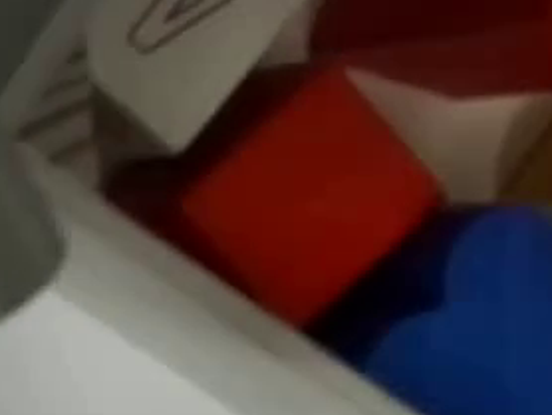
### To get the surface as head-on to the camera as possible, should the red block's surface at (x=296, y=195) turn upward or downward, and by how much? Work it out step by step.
Normal (right, down, forward): [0.44, 0.04, -0.90]
Result: Turn it up by 2°.

